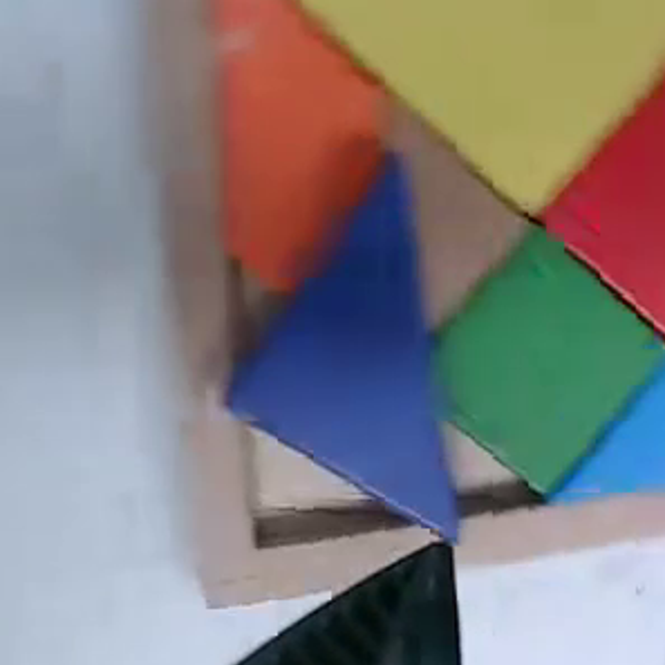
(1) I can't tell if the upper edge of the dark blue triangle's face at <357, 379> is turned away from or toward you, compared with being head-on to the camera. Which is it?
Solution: toward
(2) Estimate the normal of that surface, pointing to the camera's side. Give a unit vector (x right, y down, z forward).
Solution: [-0.01, 0.12, -0.99]
